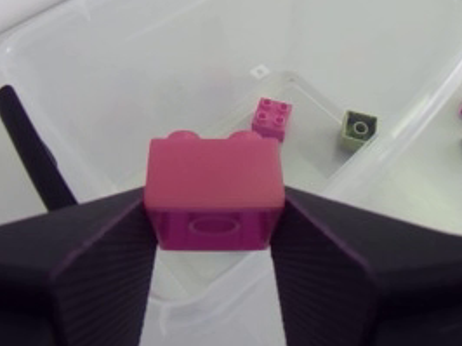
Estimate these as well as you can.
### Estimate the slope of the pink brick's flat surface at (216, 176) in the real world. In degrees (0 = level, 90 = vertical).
3°

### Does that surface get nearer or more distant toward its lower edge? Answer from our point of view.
Nearer

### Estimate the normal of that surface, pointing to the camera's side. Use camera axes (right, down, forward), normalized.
x=0.03, y=-0.40, z=-0.91

